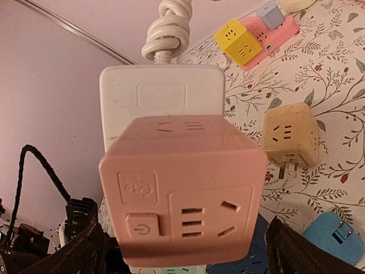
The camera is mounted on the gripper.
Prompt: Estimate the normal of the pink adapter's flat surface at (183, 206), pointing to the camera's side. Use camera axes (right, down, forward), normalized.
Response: x=0.09, y=0.26, z=-0.96

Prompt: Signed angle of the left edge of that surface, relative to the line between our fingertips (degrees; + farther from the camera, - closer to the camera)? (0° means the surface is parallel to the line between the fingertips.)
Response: -5

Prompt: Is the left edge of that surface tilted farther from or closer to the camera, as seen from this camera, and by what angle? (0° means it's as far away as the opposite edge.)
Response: 7 degrees closer

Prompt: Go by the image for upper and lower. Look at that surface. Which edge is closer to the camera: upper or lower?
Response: upper

